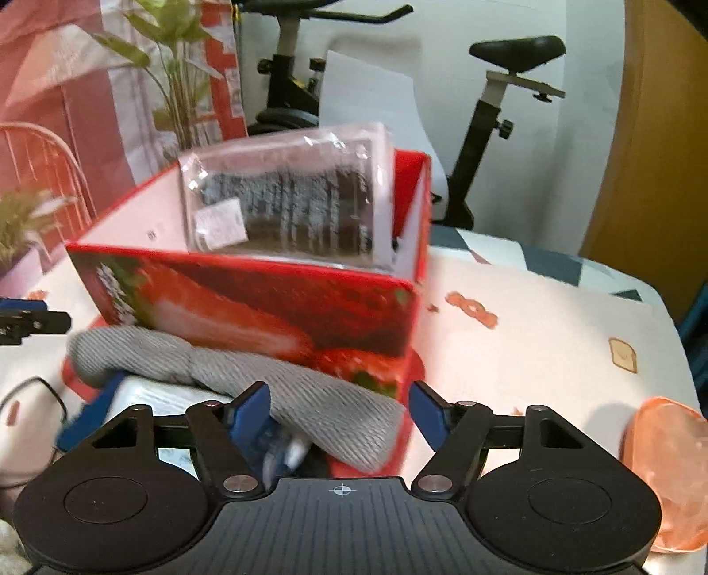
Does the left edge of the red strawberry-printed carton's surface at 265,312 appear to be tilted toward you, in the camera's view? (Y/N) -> N
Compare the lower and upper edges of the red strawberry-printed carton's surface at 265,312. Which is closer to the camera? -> Upper
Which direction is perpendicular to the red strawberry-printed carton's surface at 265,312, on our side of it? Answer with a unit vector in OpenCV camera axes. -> [-0.23, 0.63, -0.74]
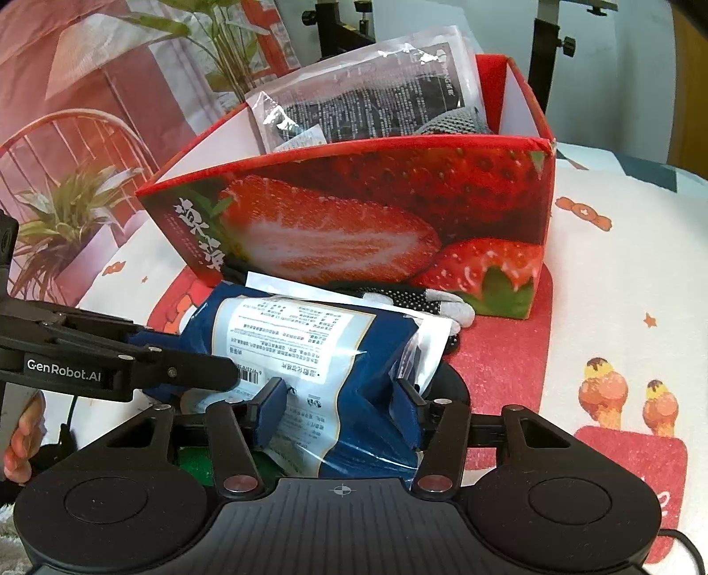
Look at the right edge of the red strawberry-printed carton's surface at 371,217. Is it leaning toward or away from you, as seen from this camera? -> Toward
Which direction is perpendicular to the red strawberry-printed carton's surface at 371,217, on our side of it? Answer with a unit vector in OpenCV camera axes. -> [-0.32, 0.76, -0.57]
